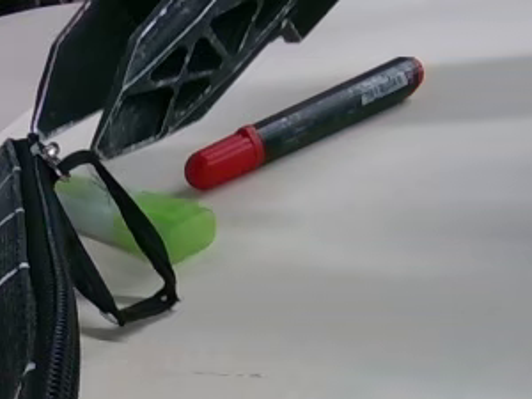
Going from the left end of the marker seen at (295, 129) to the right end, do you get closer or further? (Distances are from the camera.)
further
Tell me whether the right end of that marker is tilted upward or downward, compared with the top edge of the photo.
upward
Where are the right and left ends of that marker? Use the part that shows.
(423, 68) and (187, 180)
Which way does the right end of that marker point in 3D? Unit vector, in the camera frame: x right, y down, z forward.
(0.74, -0.34, 0.57)
